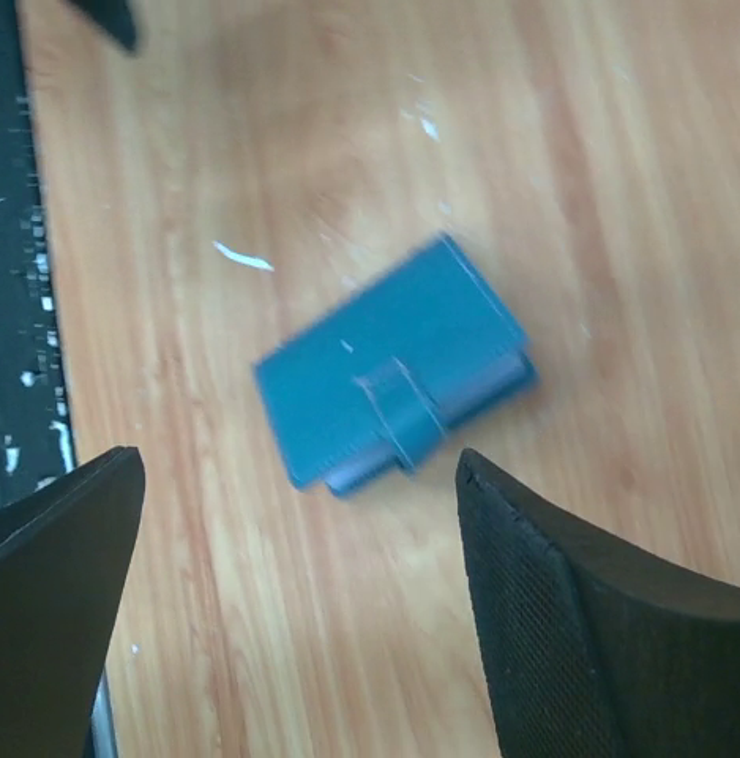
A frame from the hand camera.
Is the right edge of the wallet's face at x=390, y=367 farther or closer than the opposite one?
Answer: Closer
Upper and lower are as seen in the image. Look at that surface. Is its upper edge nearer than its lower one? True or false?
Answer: False
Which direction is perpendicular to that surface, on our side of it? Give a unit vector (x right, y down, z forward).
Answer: (-0.43, -0.46, -0.78)
